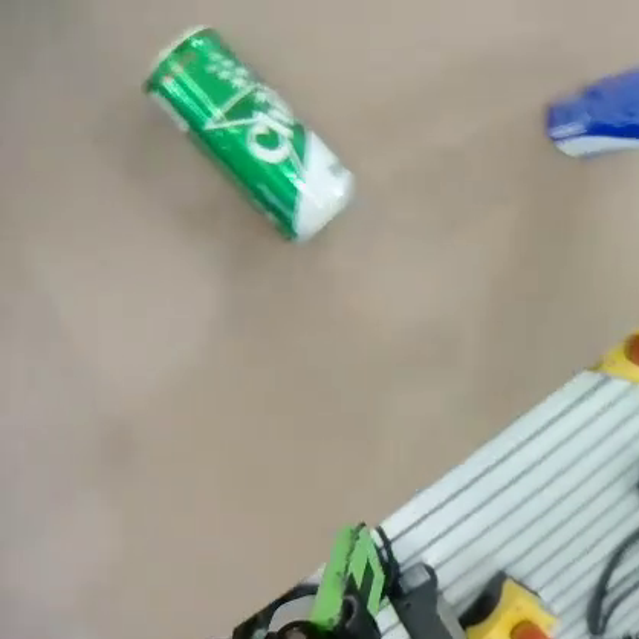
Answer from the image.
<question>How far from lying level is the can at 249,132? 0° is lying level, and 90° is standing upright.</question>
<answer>1°.</answer>
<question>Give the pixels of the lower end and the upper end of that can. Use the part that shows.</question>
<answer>329,221 and 170,43</answer>
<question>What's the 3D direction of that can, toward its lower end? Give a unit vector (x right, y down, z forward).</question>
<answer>(0.69, 0.70, 0.17)</answer>
